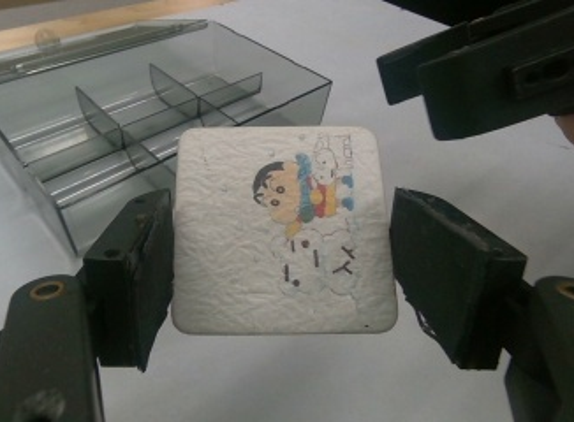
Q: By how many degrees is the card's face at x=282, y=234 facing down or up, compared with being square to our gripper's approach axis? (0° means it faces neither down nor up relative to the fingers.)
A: up by 33 deg
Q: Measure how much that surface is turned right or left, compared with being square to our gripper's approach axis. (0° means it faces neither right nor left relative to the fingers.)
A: 0 deg
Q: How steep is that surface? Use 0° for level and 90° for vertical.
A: 29 deg
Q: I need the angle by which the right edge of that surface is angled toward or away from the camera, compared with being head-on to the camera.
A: away from the camera by 5 deg
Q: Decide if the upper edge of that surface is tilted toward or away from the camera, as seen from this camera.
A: away from the camera
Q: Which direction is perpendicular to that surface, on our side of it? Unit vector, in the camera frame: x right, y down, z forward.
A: (0.10, -0.27, -0.96)
